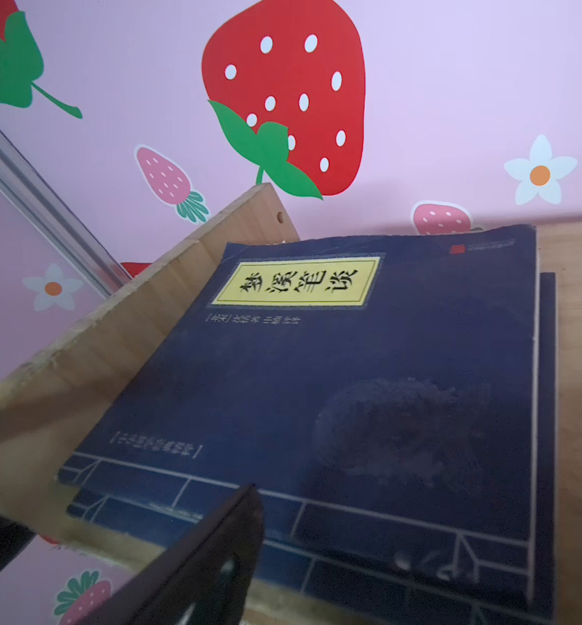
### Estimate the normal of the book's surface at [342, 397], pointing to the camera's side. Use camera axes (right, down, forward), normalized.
(-0.46, -0.66, -0.60)

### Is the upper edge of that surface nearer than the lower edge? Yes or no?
No

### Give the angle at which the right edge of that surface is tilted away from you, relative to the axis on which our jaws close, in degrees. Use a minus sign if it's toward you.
-12

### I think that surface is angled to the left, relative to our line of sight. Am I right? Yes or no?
Yes

